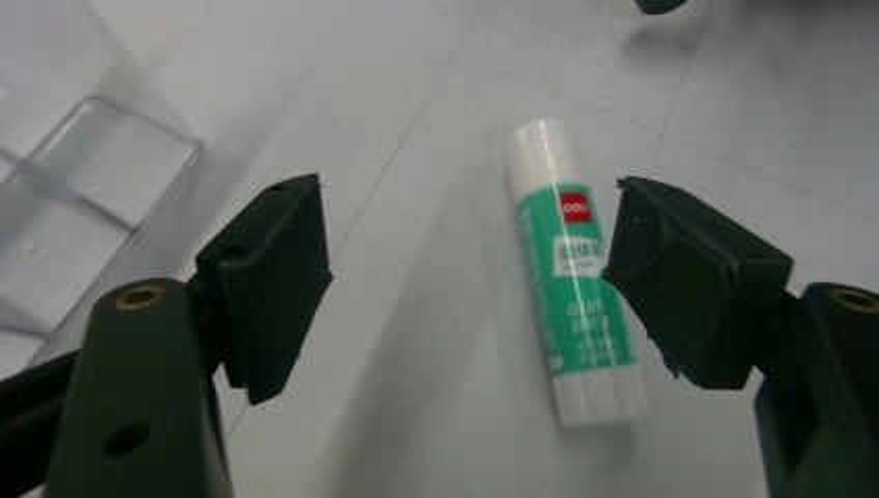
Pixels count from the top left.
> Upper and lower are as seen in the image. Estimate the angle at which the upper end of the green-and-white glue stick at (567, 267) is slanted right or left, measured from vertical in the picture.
left by 15°
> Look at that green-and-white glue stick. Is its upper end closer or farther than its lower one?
farther
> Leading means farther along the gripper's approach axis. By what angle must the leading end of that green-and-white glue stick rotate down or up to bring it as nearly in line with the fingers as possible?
turn it down by 54°
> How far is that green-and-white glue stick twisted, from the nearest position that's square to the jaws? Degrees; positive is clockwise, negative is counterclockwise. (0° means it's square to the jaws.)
-12
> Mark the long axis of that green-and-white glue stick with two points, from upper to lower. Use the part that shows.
(529, 123) and (608, 422)
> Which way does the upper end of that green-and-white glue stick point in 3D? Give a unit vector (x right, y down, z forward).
[-0.17, -0.94, 0.31]
